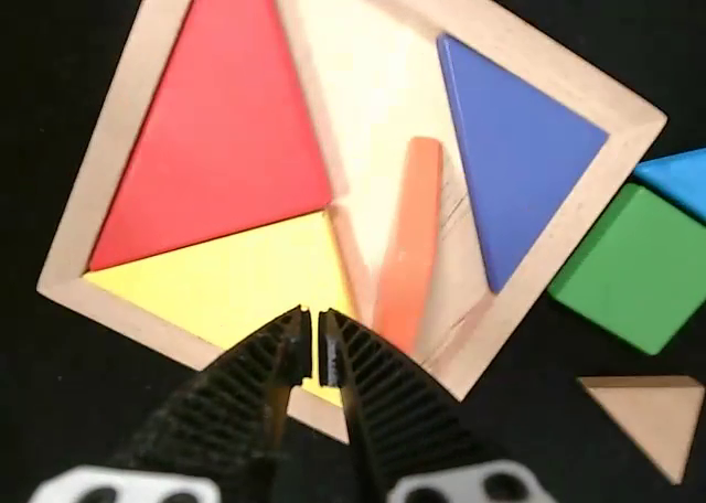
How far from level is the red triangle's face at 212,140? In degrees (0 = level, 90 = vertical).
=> 3°
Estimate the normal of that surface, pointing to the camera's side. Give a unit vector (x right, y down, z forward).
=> [0.00, 0.28, -0.96]
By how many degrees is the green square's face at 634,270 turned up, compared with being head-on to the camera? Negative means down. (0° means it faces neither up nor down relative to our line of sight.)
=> -19
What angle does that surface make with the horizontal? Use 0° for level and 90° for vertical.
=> 5°
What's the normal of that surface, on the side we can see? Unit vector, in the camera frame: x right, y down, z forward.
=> [-0.07, 0.26, -0.96]
